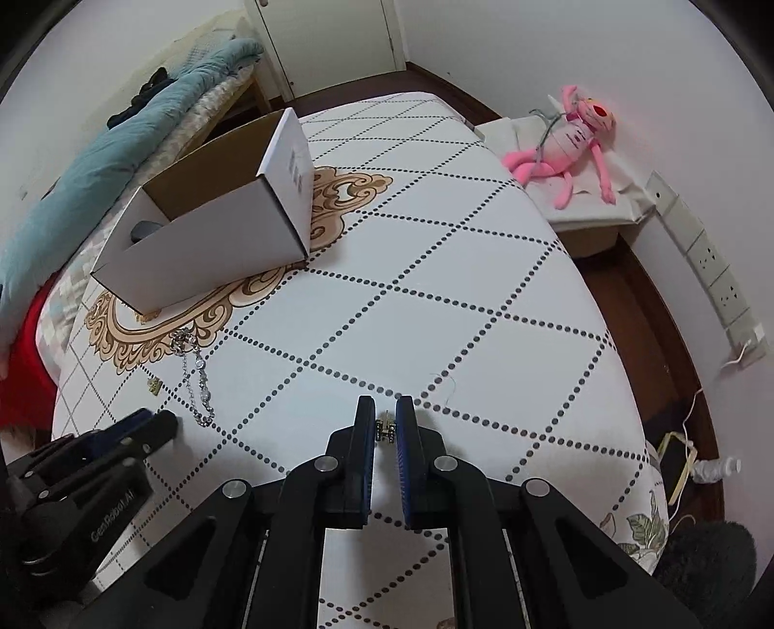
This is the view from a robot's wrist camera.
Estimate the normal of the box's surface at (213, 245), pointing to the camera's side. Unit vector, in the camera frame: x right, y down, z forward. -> (0.14, 0.85, -0.51)
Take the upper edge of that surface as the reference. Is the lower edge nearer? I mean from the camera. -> No.
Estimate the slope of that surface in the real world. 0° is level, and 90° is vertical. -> 90 degrees.
